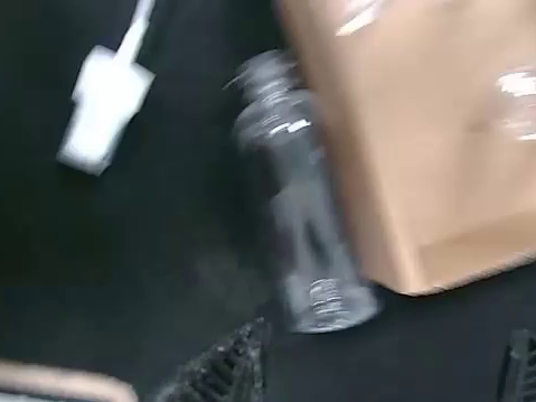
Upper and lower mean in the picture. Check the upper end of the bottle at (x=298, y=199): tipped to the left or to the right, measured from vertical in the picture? left
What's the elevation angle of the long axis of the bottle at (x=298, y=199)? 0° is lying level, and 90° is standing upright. 19°
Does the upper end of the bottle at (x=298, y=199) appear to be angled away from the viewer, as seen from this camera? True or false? true
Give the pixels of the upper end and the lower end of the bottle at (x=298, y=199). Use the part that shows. (x=259, y=54) and (x=333, y=332)
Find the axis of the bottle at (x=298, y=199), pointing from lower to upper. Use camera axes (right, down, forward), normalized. (-0.24, -0.94, 0.24)
